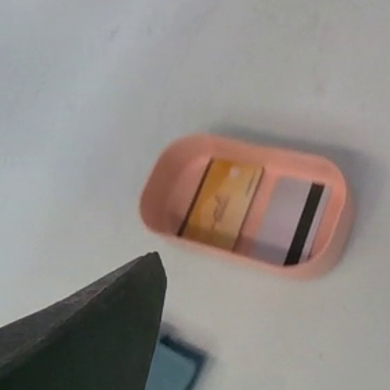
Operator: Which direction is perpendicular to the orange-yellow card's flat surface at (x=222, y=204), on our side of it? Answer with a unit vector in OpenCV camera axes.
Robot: [-0.46, -0.40, -0.79]
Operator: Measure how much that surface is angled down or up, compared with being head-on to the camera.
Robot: 25° up
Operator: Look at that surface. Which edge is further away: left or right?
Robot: left
